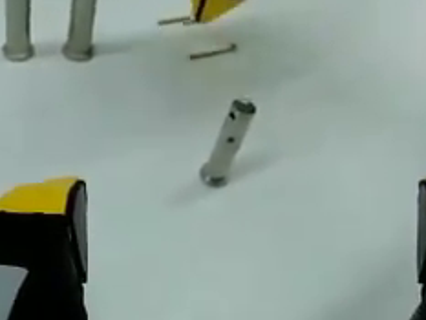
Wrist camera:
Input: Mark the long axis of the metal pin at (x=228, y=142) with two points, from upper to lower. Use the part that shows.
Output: (x=246, y=99) and (x=209, y=185)
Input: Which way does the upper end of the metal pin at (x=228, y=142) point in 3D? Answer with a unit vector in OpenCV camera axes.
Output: [0.26, -0.63, -0.73]
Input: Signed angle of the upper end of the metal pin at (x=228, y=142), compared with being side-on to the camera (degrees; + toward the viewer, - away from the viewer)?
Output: 45
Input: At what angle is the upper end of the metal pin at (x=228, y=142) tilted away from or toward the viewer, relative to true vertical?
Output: 2 deg away
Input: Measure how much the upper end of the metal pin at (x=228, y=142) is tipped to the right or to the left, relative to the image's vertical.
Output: 23 deg right
